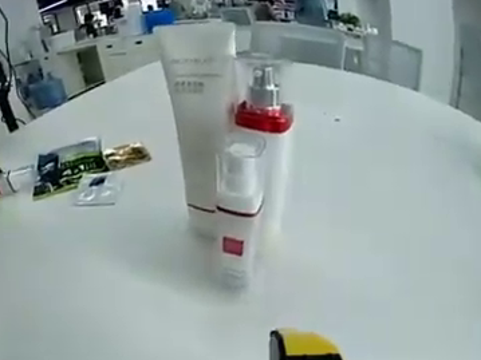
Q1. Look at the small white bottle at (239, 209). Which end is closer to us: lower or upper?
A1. Upper.

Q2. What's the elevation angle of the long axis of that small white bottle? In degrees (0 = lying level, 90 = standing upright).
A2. 82 degrees.

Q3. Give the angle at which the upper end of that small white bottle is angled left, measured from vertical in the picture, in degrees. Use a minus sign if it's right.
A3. -1

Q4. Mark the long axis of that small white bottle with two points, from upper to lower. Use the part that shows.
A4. (237, 133) and (235, 286)

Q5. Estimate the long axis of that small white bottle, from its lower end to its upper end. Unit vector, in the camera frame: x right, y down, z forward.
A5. (0.00, -0.90, -0.44)

